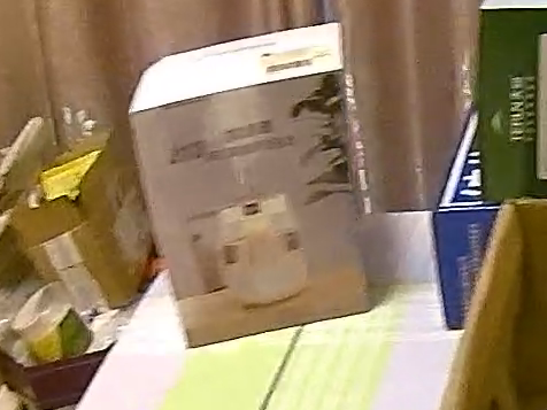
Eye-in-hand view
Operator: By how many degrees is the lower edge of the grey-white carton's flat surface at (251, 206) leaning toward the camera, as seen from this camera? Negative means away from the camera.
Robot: -24
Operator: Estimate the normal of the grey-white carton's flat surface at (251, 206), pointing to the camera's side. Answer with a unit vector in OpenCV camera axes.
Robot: x=-0.02, y=0.41, z=-0.91
